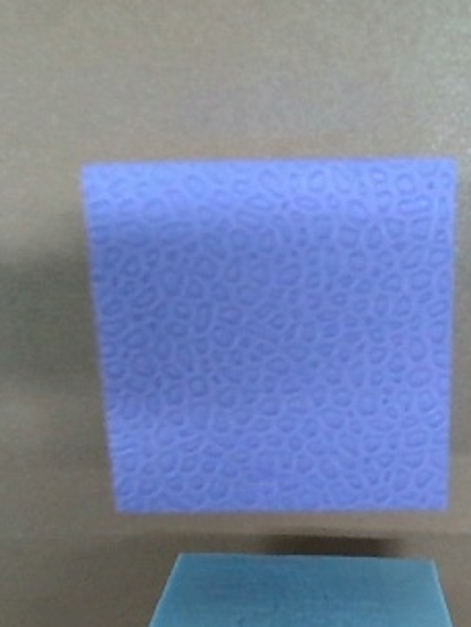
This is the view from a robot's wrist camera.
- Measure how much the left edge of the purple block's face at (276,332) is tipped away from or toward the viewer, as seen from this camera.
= 7° away
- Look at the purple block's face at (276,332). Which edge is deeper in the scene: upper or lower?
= Lower
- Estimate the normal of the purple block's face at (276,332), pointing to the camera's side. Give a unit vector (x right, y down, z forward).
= (-0.17, 0.13, -0.98)
